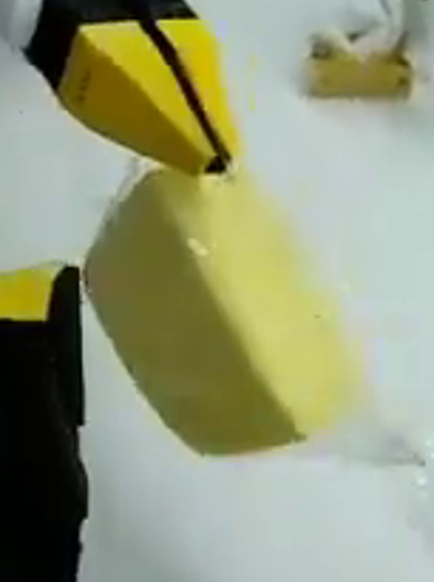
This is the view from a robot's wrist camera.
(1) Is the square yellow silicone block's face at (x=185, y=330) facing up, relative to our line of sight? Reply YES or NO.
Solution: NO
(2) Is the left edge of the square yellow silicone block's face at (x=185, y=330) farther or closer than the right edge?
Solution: farther
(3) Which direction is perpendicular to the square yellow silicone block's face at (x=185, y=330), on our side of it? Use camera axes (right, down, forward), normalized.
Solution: (-0.66, 0.32, -0.68)
